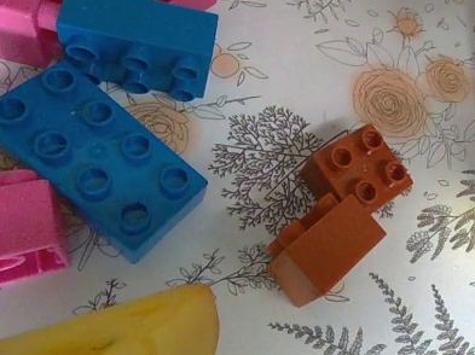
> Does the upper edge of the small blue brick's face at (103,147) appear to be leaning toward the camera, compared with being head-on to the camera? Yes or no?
No
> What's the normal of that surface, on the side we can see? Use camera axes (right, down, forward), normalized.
(0.16, -0.34, -0.92)
